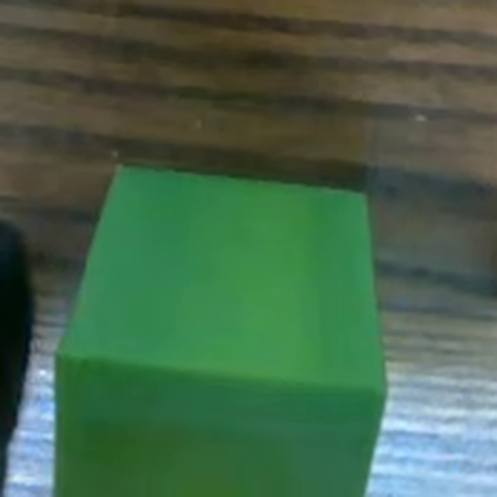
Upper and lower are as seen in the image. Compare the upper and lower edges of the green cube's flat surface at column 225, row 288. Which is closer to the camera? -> Lower.
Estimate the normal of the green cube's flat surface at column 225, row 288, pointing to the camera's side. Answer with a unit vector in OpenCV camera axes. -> (0.12, -0.79, -0.59)
